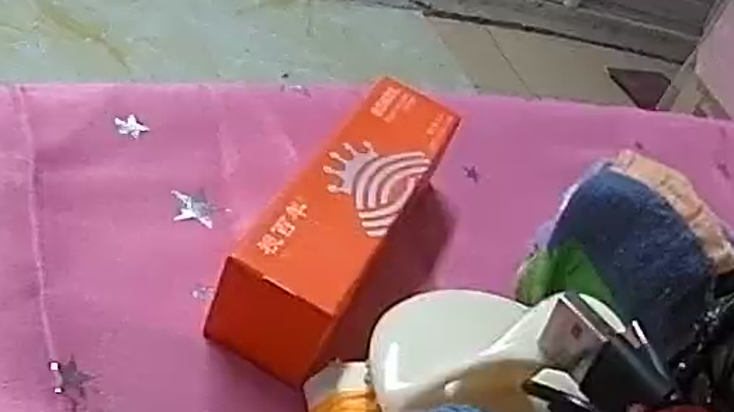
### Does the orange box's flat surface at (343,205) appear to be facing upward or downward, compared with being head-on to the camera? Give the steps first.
Normal (right, down, forward): (0.33, -0.73, -0.60)
Result: upward

